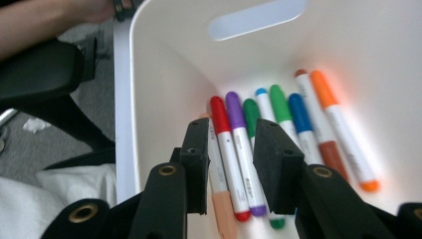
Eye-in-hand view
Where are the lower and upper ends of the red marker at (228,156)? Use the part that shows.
(244,221) and (214,96)
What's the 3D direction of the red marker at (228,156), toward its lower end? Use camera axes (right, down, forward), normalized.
x=0.20, y=0.91, z=-0.36
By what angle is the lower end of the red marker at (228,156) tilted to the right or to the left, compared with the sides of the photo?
Right by 13°.
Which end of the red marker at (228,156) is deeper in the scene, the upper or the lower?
Upper.
